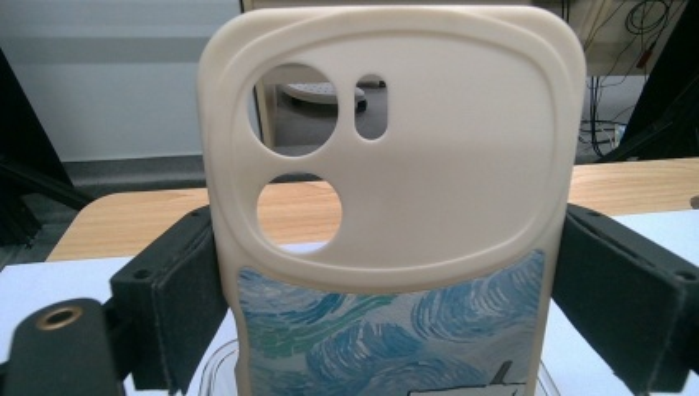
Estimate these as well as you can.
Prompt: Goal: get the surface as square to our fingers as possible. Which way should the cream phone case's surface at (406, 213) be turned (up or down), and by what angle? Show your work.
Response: Normal (right, down, forward): [0.04, 0.28, -0.96]
Fingers: [0.00, -0.30, 0.95]
Result: Turn it down by 1°

